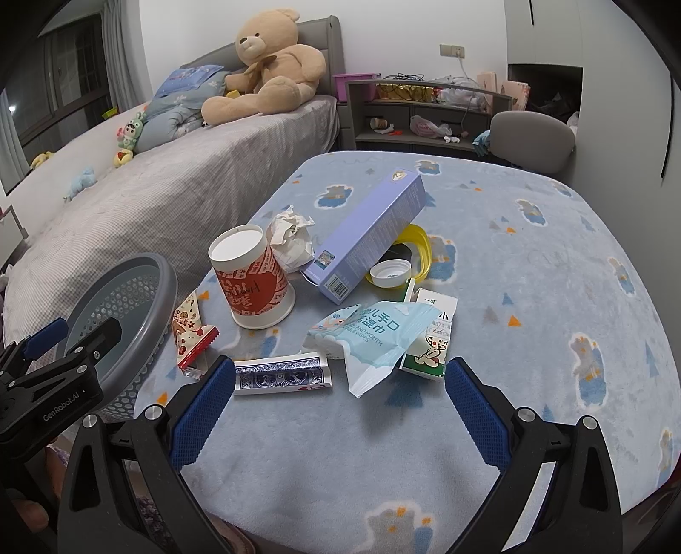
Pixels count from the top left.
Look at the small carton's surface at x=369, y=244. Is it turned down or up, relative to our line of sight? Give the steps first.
Normal (right, down, forward): [0.63, 0.46, -0.63]
Result: down
